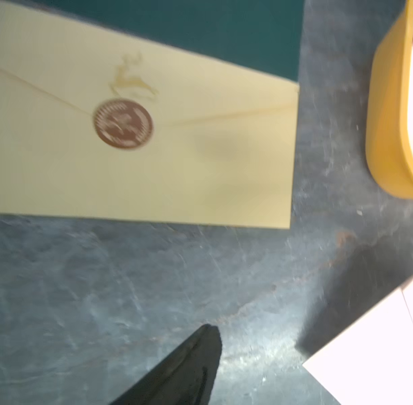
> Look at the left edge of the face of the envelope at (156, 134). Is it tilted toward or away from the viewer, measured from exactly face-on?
away
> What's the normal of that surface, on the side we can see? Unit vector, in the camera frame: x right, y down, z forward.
x=-0.10, y=-0.02, z=-0.99
